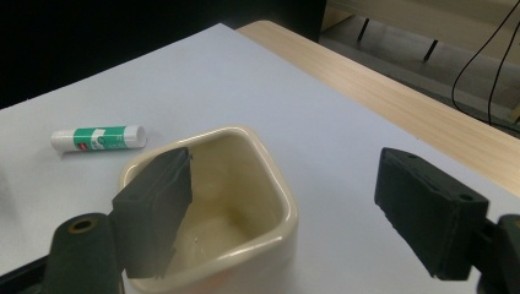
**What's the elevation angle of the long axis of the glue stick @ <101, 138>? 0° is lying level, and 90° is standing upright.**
0°

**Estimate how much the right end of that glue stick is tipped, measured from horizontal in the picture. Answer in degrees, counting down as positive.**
-4

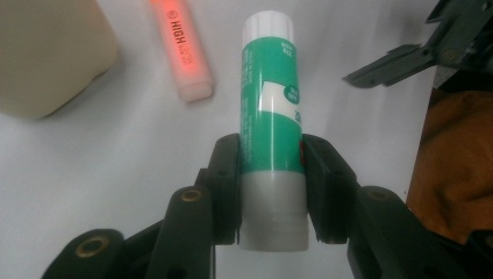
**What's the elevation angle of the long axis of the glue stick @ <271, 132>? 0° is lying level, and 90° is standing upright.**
1°

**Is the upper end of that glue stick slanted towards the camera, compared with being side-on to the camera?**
no

